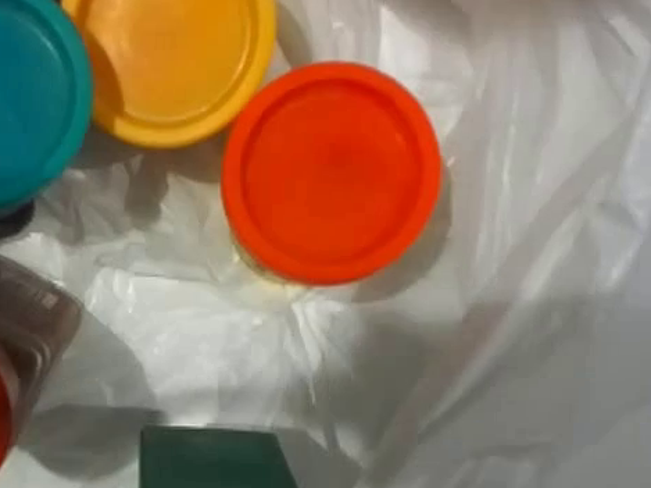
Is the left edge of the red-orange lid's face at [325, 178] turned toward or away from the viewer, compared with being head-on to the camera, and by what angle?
8° toward the viewer
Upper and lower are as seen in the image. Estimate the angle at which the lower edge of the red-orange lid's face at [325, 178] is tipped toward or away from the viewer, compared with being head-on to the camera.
10° toward the viewer
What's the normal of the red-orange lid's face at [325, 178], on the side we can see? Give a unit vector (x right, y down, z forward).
[0.14, -0.12, -0.98]
